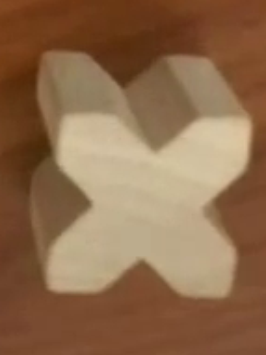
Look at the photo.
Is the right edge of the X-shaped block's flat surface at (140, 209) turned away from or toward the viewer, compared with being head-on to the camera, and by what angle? 1 deg away
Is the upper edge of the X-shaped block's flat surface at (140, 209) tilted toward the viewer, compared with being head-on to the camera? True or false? True
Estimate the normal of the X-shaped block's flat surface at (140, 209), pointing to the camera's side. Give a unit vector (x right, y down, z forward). [0.01, 0.51, -0.86]
